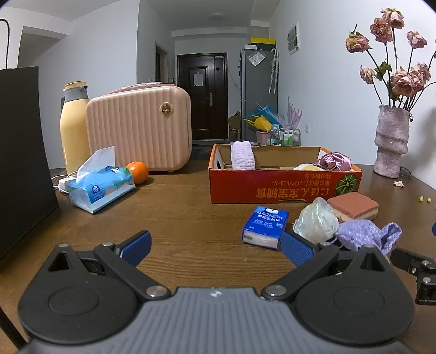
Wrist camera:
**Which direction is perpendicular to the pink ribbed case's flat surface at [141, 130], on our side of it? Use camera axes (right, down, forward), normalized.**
[0.01, 0.35, -0.94]

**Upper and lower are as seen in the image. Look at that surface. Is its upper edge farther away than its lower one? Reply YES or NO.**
NO

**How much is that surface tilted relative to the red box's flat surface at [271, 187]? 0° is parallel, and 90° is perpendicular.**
4°

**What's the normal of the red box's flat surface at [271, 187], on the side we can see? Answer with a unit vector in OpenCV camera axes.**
[-0.03, 0.40, -0.92]

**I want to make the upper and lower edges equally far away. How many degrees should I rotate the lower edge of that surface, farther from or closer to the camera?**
turn it closer to the camera by 27°

